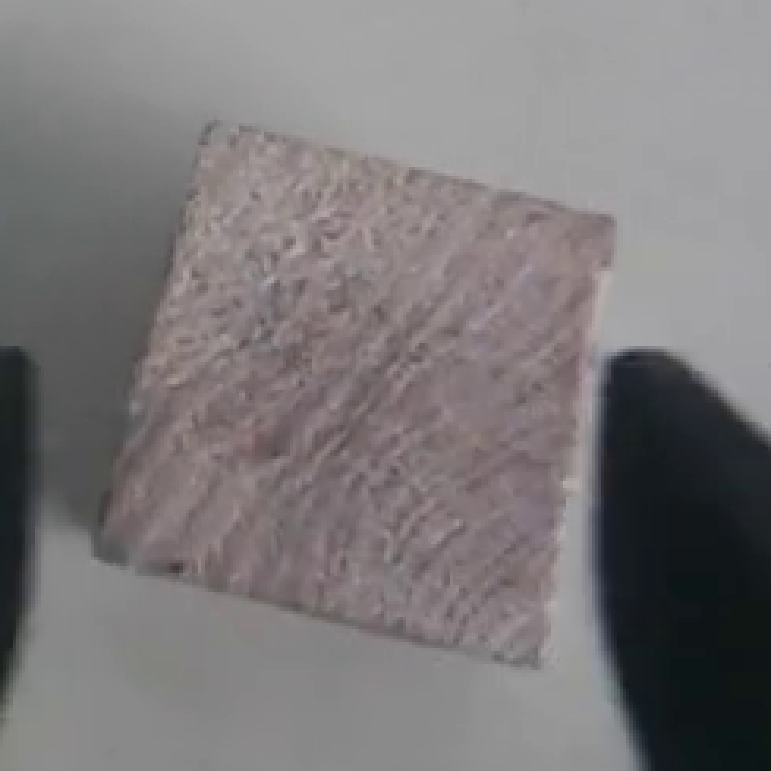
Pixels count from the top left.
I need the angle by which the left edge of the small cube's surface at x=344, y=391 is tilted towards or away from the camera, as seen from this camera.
2° towards.
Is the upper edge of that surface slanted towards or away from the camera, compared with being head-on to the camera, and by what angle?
5° away.
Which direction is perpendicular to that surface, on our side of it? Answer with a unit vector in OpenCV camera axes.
[0.05, -0.10, -0.99]
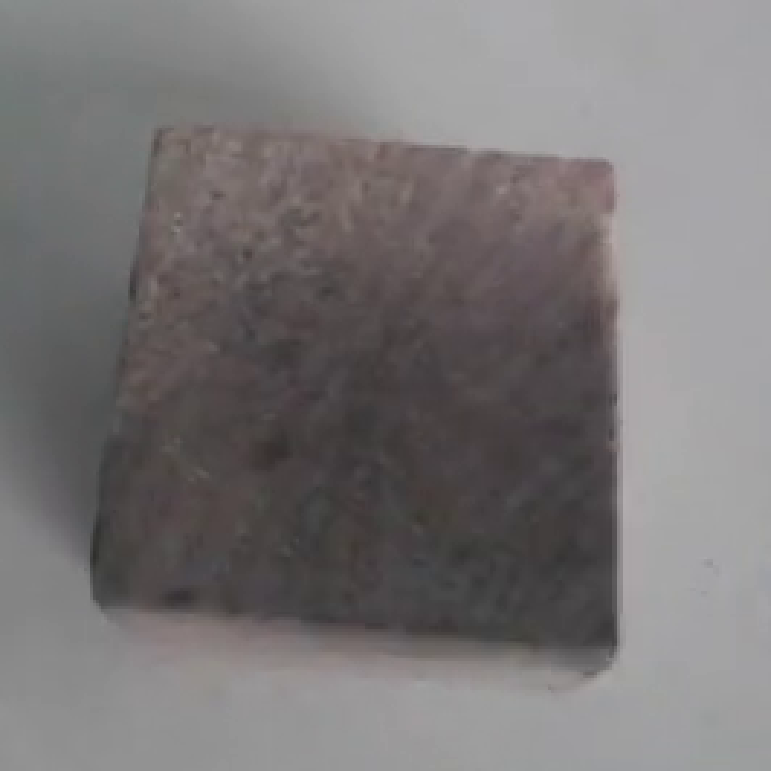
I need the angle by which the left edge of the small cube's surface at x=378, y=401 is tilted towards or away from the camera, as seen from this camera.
1° away.
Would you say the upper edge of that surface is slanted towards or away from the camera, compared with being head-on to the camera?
Away.
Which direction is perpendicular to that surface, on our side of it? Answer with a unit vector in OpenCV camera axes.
[-0.01, -0.26, -0.97]
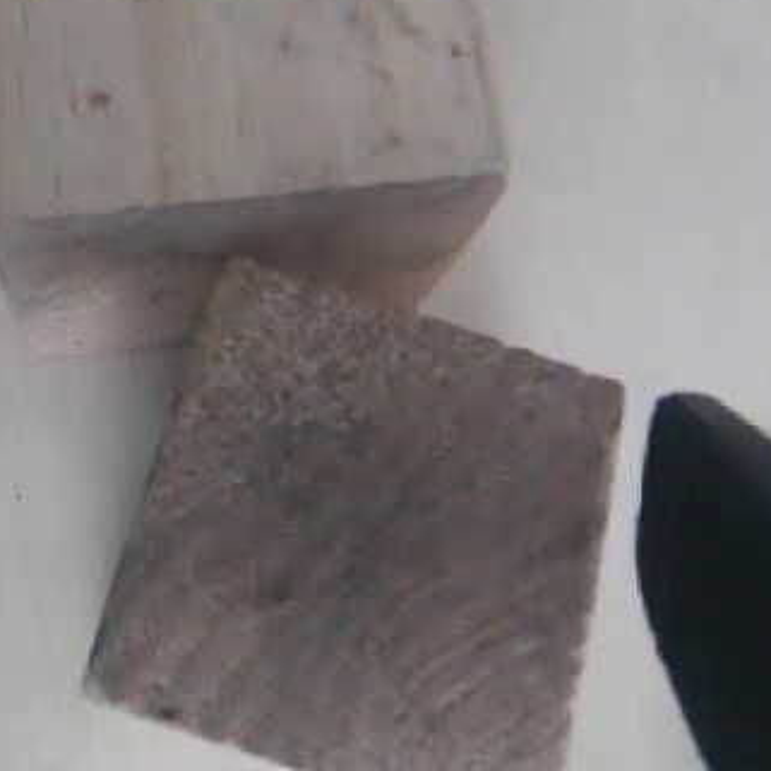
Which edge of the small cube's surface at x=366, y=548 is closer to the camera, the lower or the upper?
Lower.
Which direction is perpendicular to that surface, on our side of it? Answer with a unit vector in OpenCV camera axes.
[0.09, -0.26, -0.96]
